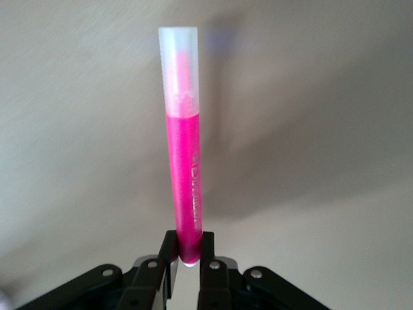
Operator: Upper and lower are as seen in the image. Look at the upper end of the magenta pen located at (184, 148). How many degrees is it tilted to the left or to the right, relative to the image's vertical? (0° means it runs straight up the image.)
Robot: 3 deg to the left.
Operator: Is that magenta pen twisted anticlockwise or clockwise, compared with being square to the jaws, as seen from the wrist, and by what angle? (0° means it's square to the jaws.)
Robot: 0 deg.
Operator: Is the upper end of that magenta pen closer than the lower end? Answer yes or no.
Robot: Yes.
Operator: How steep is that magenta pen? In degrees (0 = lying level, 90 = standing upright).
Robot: 2 deg.
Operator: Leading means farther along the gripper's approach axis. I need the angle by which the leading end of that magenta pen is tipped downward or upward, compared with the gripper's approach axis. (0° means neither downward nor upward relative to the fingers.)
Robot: 70 deg downward.
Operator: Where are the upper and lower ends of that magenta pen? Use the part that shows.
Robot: (177, 27) and (191, 265)
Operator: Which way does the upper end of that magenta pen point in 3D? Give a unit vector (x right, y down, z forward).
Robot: x=-0.01, y=-0.90, z=-0.44
